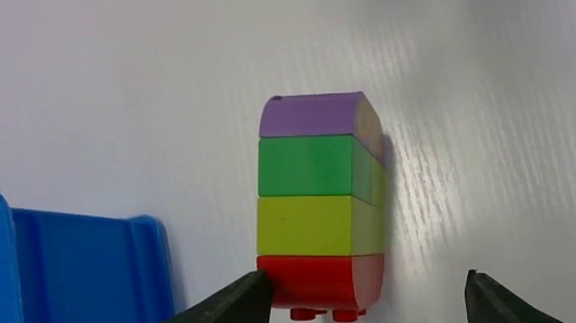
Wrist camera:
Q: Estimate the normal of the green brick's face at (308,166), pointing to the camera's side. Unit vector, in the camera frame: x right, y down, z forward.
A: (-0.32, -0.19, -0.93)
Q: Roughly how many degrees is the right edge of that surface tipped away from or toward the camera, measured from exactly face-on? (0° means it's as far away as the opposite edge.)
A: Toward the camera by 17°
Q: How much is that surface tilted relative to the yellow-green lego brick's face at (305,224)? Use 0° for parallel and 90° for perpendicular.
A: 2°
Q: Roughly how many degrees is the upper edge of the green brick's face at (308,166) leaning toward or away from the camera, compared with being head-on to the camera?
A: Away from the camera by 11°
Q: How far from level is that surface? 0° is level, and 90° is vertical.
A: 2°
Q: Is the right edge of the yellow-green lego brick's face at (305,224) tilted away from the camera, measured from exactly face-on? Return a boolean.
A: False
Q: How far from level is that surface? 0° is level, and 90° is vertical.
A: 4°
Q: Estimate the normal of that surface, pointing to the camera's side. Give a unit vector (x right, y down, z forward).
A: (-0.30, -0.17, -0.94)
